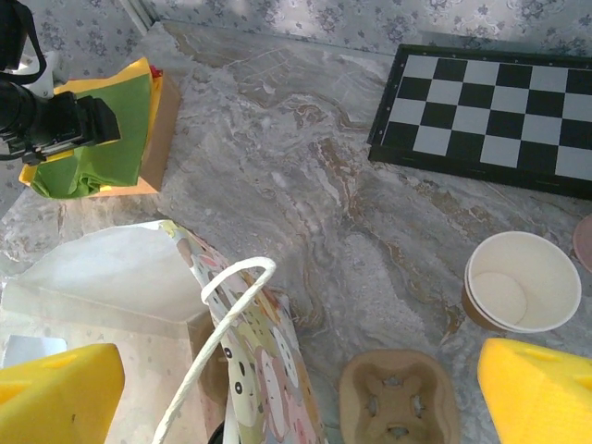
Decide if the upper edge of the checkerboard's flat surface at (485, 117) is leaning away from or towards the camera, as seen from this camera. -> away
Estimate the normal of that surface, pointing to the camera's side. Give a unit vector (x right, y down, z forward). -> (-0.22, -0.40, -0.89)
